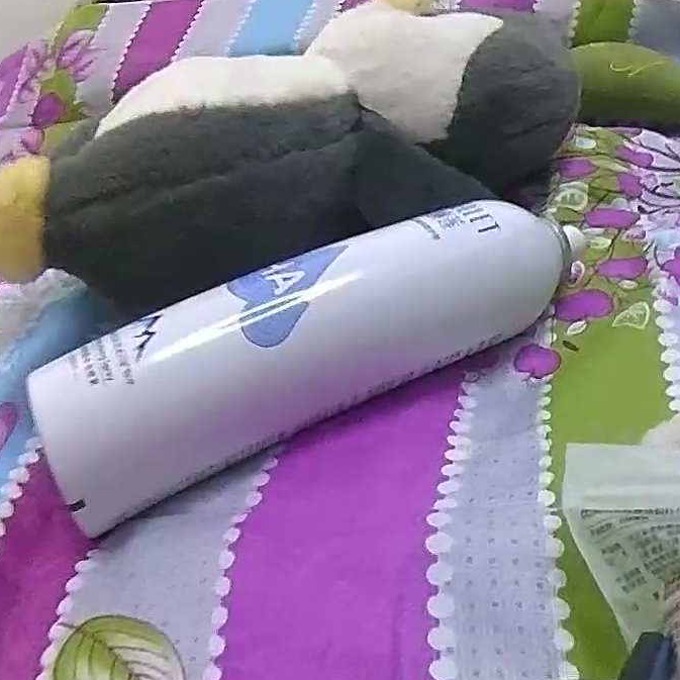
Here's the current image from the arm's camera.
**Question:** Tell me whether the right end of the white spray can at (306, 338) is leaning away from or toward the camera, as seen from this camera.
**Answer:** Away.

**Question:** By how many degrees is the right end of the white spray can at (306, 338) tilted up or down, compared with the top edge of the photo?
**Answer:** 24° up.

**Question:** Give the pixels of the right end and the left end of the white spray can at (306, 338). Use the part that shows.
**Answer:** (580, 234) and (50, 468)

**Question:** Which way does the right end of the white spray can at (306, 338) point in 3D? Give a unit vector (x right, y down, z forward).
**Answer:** x=0.88, y=-0.35, z=0.31

